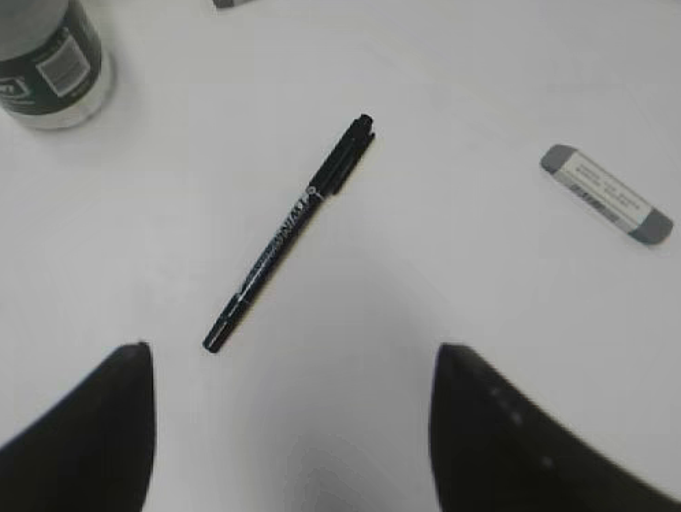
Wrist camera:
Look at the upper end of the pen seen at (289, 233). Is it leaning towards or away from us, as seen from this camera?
away
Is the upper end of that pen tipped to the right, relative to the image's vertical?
yep
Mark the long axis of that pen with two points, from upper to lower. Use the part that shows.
(372, 118) and (205, 348)
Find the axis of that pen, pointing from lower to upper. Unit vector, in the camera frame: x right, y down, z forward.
[0.56, -0.80, 0.22]
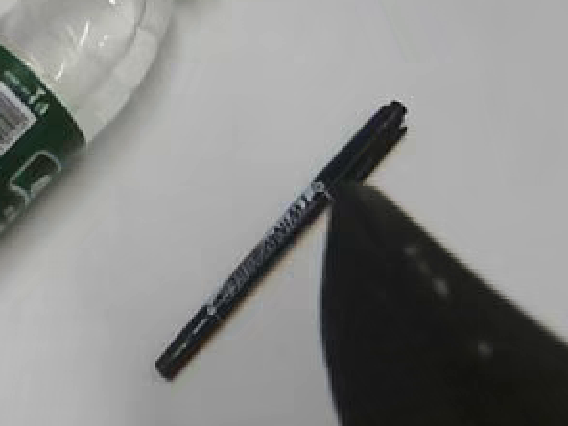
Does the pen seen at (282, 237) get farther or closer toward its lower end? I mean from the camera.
closer
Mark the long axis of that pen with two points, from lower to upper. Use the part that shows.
(159, 372) and (403, 105)
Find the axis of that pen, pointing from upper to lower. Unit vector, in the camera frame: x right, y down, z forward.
[-0.66, 0.71, -0.26]
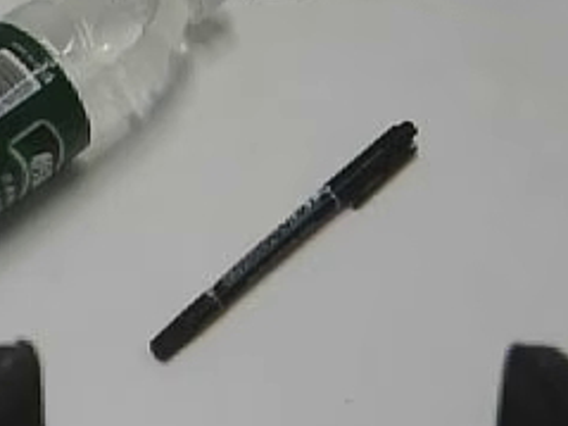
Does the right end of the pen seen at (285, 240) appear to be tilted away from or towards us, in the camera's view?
away
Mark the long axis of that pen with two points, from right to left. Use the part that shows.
(415, 128) and (153, 353)
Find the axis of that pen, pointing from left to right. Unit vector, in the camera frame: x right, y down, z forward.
[0.69, -0.57, 0.44]
